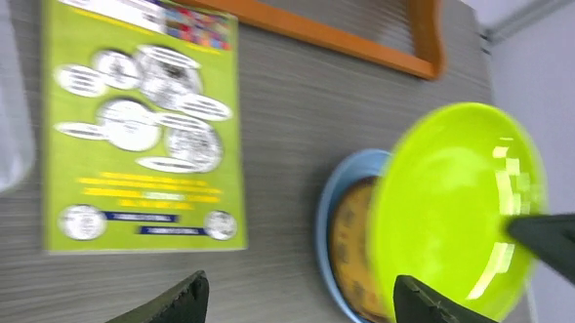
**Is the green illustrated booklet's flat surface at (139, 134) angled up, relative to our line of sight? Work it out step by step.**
Normal (right, down, forward): x=0.54, y=-0.30, z=-0.78
Result: Yep.

